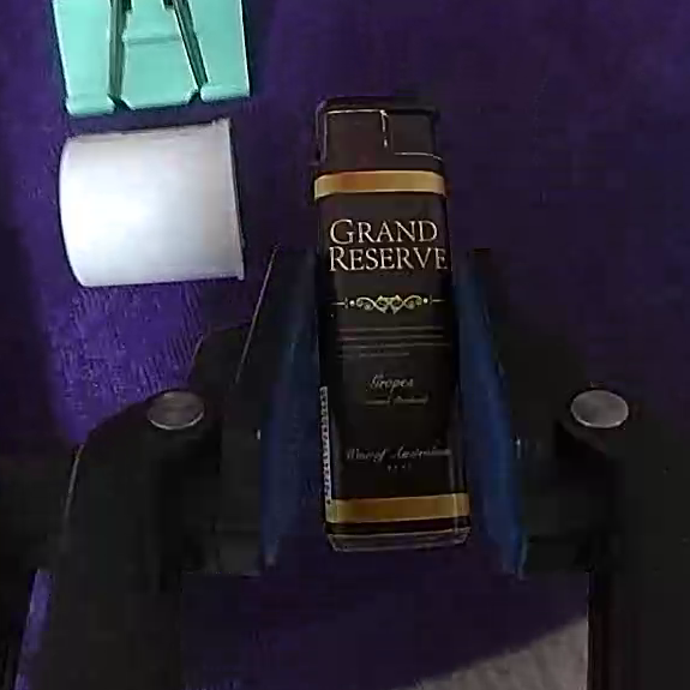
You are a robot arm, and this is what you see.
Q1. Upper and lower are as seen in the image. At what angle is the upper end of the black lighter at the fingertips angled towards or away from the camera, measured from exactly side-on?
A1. 9° away from the camera

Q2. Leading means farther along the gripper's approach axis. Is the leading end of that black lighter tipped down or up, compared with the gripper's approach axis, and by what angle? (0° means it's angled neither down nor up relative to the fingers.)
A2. 48° up

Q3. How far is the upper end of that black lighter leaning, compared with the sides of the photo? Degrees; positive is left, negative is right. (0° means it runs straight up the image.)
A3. 3

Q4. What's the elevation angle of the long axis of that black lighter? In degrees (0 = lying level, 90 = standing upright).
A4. 3°

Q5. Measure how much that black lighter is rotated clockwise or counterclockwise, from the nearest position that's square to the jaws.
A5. 4° counterclockwise

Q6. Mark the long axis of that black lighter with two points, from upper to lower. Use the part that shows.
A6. (376, 95) and (401, 550)

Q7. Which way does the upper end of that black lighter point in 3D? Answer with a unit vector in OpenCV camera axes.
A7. (-0.04, -0.99, 0.11)

